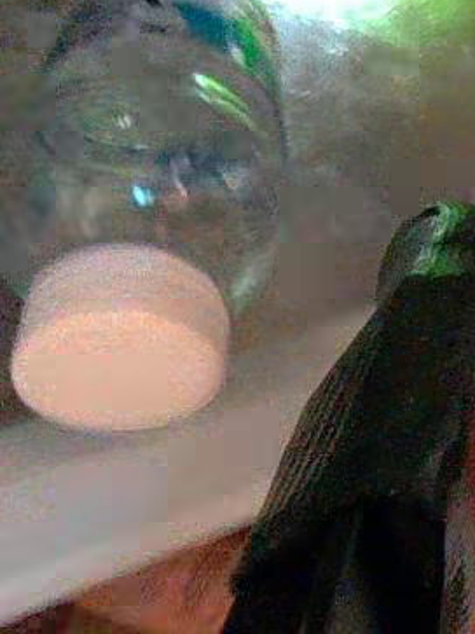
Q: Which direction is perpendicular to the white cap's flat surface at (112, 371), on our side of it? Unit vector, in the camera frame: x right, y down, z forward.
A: x=-0.07, y=0.57, z=-0.82
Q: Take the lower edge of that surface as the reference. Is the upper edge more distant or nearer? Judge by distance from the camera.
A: nearer
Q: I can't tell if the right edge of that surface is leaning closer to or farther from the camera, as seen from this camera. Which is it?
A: closer
